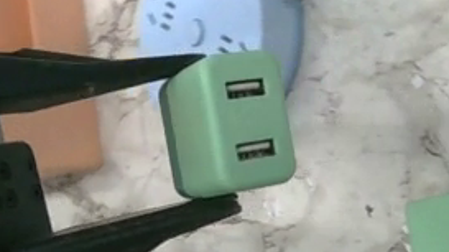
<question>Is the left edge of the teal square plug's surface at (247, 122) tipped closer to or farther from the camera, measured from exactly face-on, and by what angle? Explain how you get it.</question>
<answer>Normal (right, down, forward): x=0.36, y=-0.13, z=-0.92
Result: 23° closer</answer>
